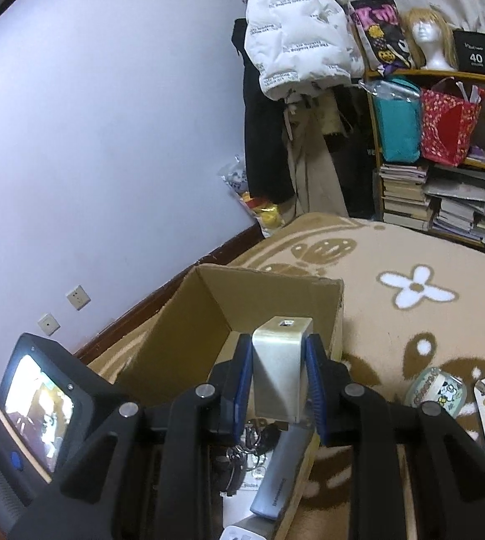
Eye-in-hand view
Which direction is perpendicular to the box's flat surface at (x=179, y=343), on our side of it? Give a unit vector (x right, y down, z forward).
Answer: x=0.86, y=0.07, z=-0.51
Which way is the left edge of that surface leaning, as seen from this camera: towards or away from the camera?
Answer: Towards.
